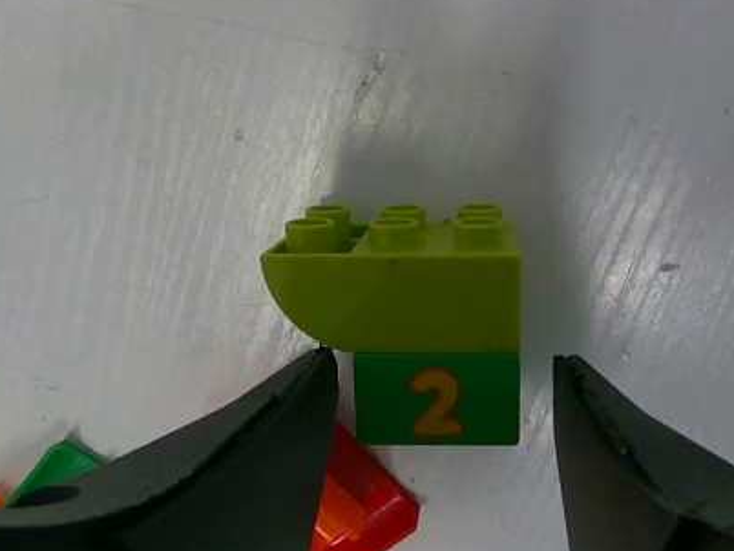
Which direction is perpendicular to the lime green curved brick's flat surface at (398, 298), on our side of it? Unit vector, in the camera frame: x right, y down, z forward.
[-0.17, 0.38, -0.91]
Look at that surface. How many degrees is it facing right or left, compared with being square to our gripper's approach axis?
2 degrees left
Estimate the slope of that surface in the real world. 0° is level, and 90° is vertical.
7 degrees
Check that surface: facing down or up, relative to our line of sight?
down
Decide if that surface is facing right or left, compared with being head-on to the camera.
left
